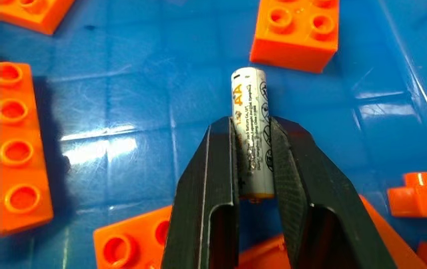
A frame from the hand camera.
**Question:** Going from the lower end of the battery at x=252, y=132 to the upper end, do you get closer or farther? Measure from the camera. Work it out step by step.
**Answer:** Ends: upper x=245, y=67; lower x=259, y=200
Axis, lower to upper (right, down, forward): [-0.04, -0.94, 0.33]
Result: Farther.

